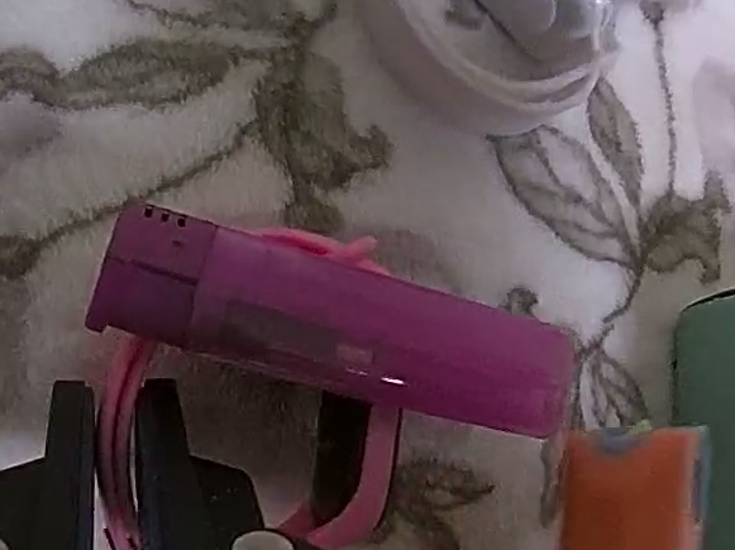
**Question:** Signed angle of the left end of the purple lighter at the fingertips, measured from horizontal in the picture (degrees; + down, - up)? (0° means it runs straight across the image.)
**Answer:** -16

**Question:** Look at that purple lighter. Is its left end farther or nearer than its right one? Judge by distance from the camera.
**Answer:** nearer

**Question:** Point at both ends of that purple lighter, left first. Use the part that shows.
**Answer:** (102, 262) and (571, 393)

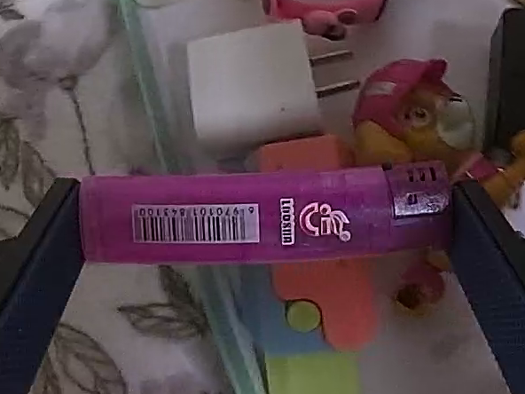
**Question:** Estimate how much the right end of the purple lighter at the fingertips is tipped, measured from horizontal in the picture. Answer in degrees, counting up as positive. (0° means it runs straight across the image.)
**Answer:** 2

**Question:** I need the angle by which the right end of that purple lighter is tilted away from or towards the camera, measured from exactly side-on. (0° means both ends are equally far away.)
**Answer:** away by 1°

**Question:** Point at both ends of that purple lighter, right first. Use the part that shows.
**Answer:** (452, 205) and (76, 219)

